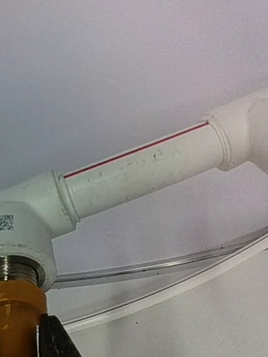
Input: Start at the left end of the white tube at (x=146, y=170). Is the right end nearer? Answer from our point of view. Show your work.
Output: Ends: right (x=220, y=142); left (x=71, y=198)
Axis, left to right (right, down, forward): (0.92, -0.33, 0.21)
Result: no
